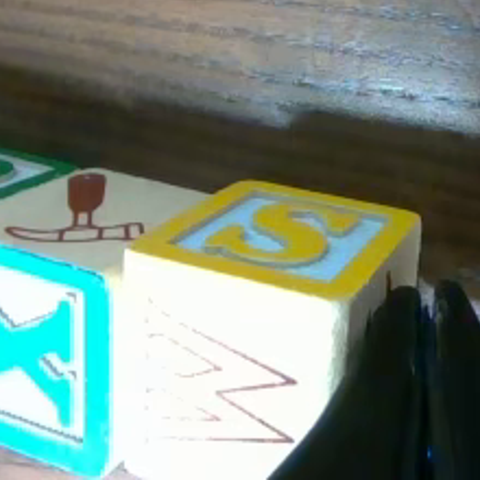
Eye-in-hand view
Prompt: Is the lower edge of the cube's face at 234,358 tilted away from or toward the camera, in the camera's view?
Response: away

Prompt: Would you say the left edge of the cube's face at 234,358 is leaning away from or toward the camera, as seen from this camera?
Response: away

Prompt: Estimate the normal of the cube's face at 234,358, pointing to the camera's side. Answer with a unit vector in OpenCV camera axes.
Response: [-0.46, 0.34, -0.82]

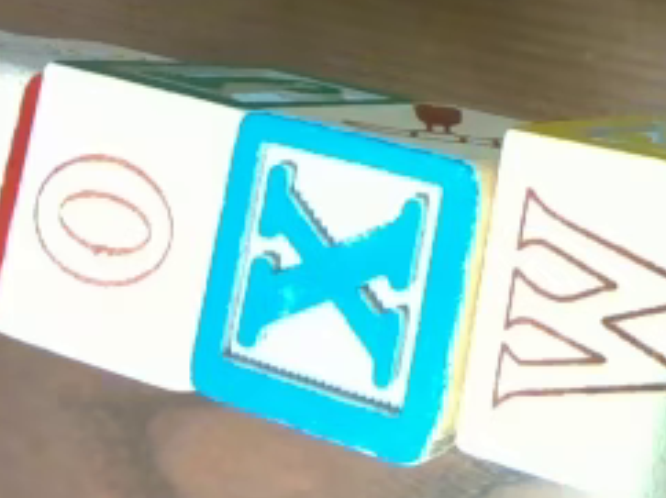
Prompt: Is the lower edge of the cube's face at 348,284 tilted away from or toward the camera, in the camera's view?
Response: away

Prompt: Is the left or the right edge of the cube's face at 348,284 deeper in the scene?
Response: left

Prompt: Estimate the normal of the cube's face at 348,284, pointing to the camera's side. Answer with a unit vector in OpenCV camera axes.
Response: [-0.66, 0.12, -0.74]

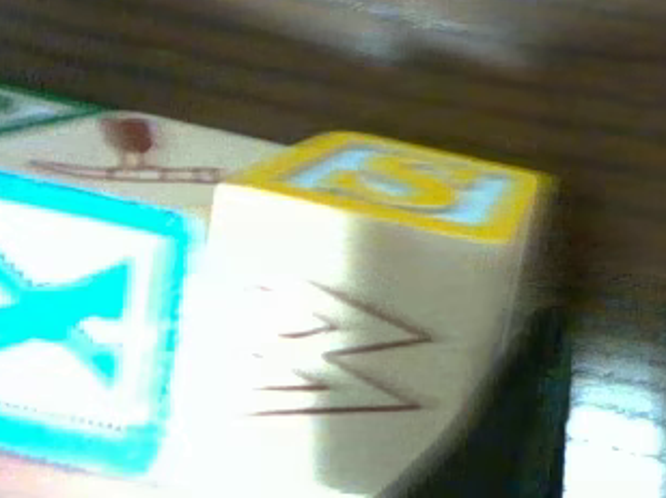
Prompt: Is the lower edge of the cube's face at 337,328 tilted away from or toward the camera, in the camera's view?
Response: away

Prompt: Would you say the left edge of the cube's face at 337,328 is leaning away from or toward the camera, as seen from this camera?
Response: away

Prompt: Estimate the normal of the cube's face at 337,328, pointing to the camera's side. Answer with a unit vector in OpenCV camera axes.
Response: [-0.32, 0.28, -0.91]

